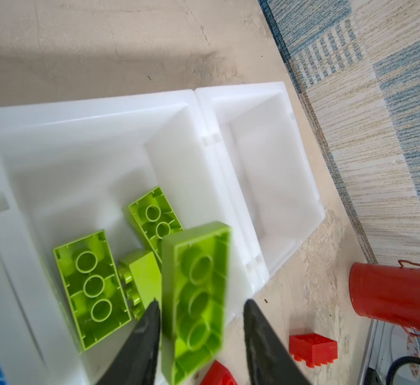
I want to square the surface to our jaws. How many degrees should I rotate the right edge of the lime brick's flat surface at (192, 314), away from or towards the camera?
Turn it 27 degrees towards the camera
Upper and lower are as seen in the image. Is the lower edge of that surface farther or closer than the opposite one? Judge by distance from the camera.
Farther
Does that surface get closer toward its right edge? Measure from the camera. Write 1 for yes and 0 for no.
0
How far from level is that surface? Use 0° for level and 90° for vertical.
17 degrees
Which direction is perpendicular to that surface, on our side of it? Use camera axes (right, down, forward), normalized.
(0.50, 0.14, -0.85)
